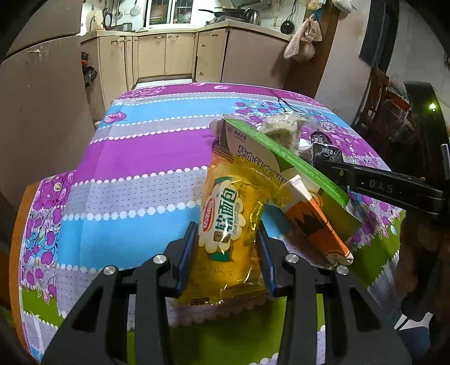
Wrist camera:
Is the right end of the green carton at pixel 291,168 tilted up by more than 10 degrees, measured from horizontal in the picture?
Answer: no
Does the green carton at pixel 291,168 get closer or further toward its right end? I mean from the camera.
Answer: closer
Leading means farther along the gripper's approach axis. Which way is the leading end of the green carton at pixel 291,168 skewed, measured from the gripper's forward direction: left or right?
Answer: left
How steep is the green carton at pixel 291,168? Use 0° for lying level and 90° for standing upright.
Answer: 4 degrees
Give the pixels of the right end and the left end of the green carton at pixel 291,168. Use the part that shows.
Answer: 362,223 and 212,121
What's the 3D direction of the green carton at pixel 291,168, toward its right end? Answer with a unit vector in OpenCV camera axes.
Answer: (0.68, 0.56, -0.47)
